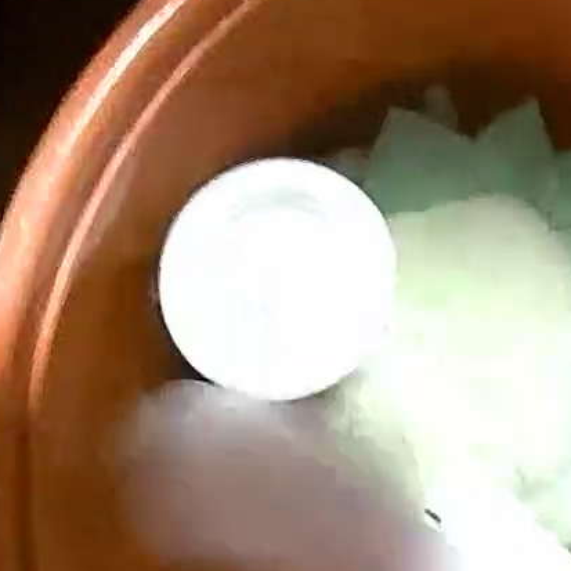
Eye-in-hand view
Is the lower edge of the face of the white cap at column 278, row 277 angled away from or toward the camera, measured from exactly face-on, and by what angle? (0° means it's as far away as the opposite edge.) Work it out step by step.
Normal (right, down, forward): (0.04, 0.11, -0.99)
Result: 6° away from the camera
